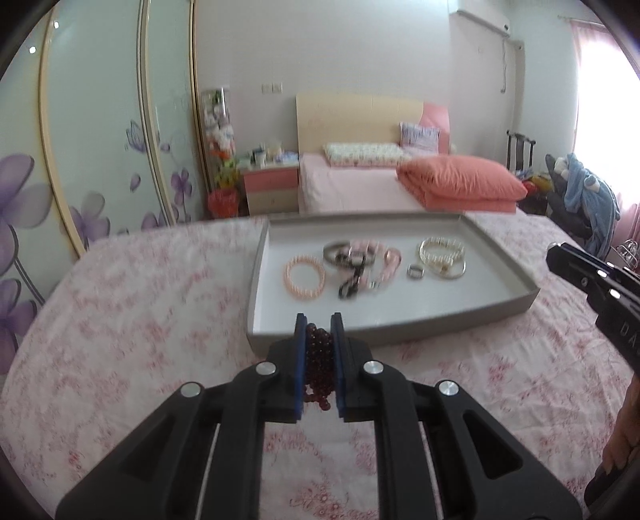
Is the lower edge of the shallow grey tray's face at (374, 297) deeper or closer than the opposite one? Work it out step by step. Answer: Normal (right, down, forward): [-0.02, -0.79, -0.61]
Result: Closer.
